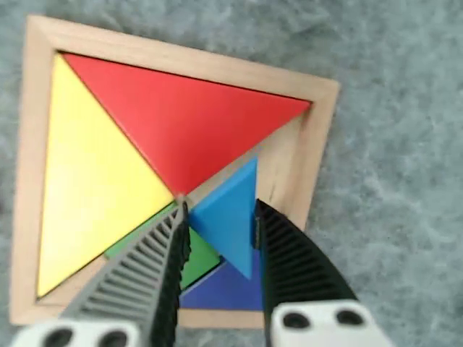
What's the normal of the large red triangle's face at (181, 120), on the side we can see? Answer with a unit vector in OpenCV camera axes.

x=0.20, y=0.19, z=-0.96

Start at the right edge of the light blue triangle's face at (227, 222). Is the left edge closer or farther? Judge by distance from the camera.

Farther.

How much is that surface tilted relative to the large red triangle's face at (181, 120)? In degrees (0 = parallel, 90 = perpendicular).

26°.

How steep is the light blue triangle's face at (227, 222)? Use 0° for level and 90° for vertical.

30°.

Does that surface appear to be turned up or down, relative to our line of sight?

Down.

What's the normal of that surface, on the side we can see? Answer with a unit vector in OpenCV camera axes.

x=-0.26, y=0.20, z=-0.95

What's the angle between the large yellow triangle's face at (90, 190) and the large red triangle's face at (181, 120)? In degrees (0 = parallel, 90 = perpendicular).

0°.

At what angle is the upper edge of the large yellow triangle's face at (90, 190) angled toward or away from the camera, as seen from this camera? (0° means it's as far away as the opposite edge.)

Toward the camera by 14°.

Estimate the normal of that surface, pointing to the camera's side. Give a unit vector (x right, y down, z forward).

x=0.19, y=0.19, z=-0.96

